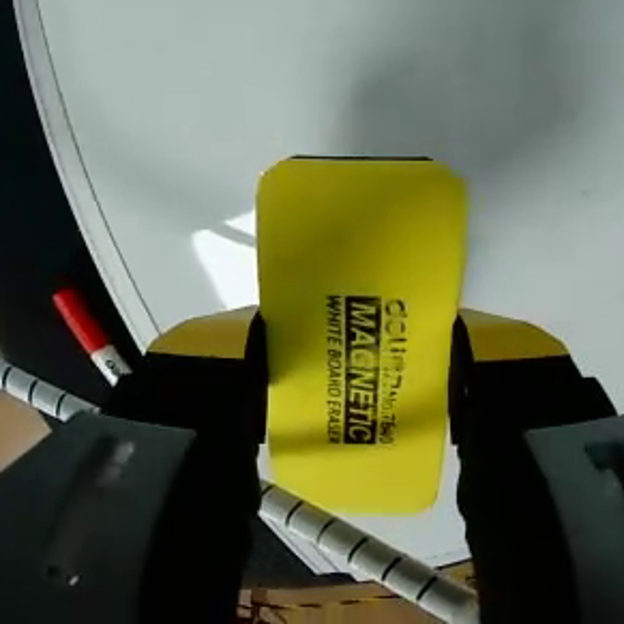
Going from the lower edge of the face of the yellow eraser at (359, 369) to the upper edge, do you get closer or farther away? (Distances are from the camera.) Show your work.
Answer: Normal (right, down, forward): [-0.12, 0.36, -0.93]
Result: closer
